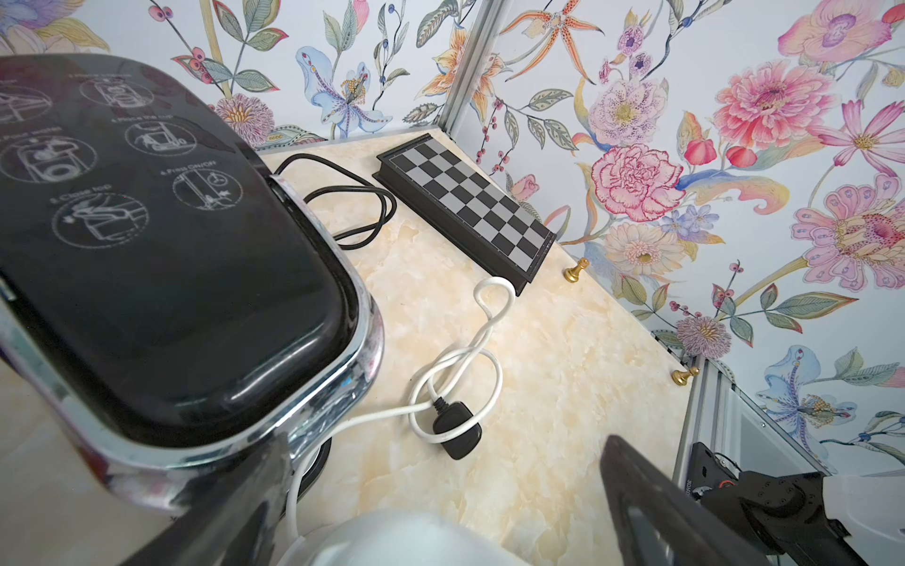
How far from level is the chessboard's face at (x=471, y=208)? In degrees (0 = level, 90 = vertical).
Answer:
1 deg.
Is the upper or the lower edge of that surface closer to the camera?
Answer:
The lower edge.
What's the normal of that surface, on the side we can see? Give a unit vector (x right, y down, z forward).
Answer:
[0.39, -0.57, -0.72]
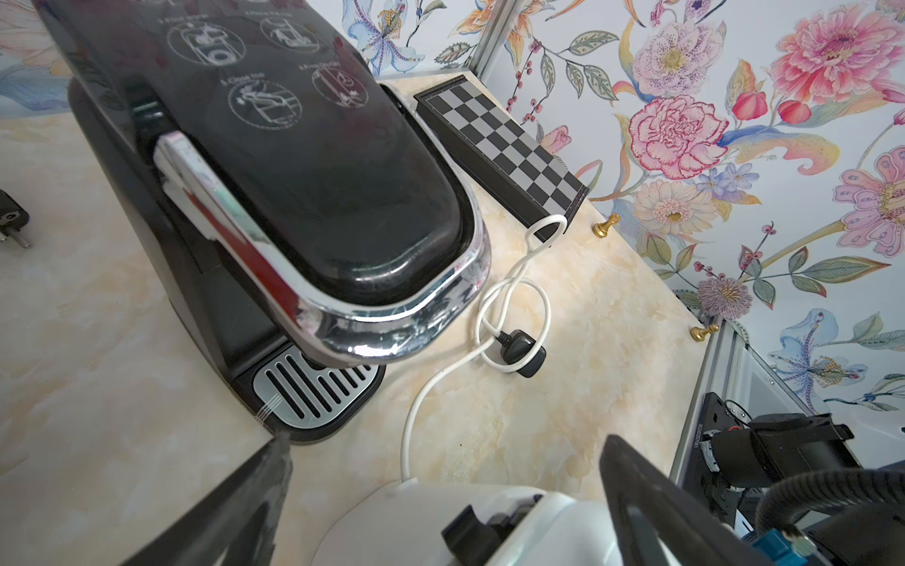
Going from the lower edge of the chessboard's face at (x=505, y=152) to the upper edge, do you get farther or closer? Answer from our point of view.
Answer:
Farther.
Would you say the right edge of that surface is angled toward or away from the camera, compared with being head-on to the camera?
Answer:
Away from the camera.
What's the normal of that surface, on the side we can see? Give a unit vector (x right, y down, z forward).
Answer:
[0.40, -0.47, -0.79]
